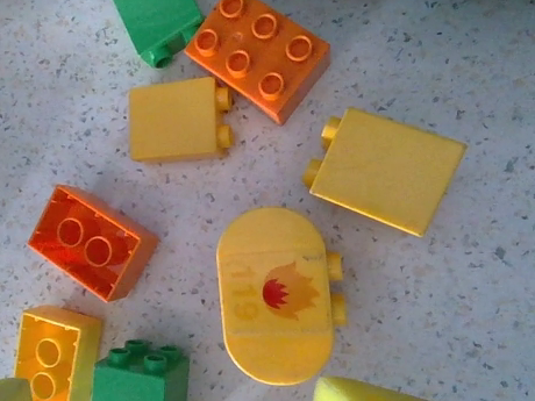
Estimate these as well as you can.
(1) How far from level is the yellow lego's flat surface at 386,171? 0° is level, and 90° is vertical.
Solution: 0 degrees
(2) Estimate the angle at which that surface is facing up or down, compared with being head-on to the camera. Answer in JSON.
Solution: {"direction": "up", "degrees": 7}
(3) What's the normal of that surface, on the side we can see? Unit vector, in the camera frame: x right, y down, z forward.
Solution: (-0.13, -0.06, -0.99)
